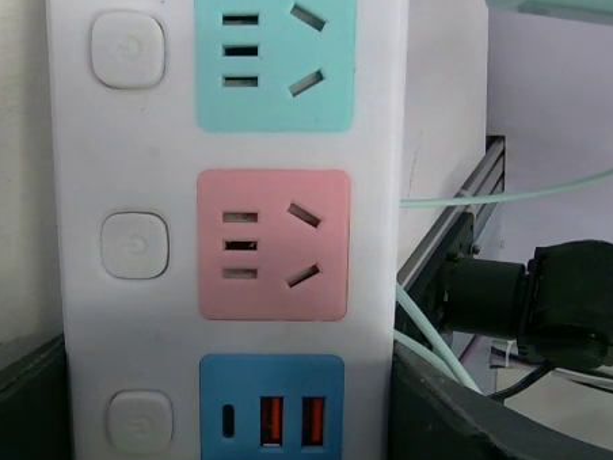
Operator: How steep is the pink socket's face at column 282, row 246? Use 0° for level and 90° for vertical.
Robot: 57°
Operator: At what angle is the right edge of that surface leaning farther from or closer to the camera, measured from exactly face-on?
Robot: farther by 1°
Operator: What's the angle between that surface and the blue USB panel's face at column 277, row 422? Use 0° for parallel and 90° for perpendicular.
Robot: 1°
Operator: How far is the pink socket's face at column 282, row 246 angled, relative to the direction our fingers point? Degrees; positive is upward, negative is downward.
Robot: 41
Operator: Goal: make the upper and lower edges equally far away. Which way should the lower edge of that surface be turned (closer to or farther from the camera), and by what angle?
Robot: turn it closer to the camera by 6°
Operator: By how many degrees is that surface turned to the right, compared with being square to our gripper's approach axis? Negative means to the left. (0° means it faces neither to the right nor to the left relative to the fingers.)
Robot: -2
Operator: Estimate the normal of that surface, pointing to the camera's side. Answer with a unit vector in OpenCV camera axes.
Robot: x=0.06, y=0.07, z=-1.00
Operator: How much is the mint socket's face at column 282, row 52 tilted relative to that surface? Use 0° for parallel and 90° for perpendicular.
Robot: 0°
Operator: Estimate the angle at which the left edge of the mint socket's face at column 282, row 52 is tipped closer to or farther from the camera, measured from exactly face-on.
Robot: closer by 1°
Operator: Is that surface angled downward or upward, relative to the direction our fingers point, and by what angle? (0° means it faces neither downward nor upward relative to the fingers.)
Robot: up by 41°
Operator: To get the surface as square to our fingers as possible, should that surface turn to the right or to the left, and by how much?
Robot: turn it right by 2°
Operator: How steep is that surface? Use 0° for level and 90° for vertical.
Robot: 57°
